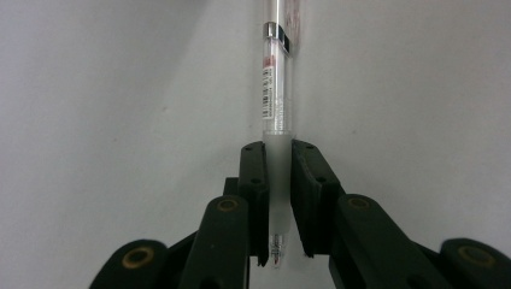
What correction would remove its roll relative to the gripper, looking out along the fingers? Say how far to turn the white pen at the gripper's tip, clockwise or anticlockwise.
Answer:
turn it clockwise by 1 degree
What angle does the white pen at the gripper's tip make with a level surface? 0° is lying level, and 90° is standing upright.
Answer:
6 degrees
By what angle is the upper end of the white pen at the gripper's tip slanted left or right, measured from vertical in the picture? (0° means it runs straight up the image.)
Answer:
left by 1 degree
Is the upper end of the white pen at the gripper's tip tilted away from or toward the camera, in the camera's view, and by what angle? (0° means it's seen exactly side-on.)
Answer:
toward by 5 degrees
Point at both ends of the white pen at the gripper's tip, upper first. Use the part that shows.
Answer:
(275, 0) and (280, 266)
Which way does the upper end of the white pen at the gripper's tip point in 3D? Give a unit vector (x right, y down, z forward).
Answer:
[-0.02, -0.99, -0.10]
